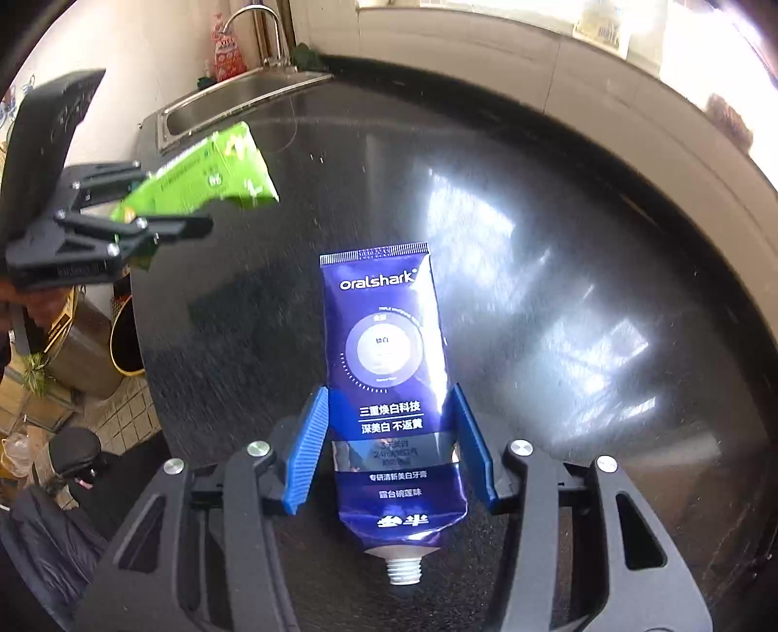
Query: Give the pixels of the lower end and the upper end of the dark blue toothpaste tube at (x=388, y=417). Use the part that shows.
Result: (x=411, y=583) and (x=369, y=247)
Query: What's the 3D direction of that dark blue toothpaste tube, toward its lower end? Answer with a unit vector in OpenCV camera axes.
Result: [0.12, 0.92, -0.36]
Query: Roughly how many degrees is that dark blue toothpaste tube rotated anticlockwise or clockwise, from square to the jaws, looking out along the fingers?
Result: 9 deg anticlockwise
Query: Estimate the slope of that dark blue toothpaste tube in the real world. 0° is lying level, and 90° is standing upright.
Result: 9 deg
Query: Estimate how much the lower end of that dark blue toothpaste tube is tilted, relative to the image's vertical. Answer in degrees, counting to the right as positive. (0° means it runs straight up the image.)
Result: 7
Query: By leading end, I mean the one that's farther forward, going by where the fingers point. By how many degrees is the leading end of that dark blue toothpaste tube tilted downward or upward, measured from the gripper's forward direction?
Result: 54 deg up
